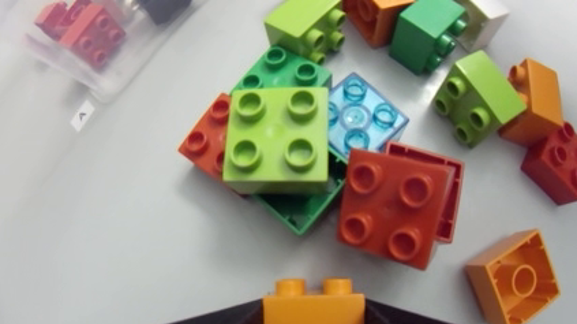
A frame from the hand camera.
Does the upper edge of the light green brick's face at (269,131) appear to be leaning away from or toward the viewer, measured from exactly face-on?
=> Away
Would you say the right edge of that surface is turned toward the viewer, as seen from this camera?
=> Yes
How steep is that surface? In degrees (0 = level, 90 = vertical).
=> 2 degrees
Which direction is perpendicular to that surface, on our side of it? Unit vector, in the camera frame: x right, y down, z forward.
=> (-0.10, -0.30, -0.95)
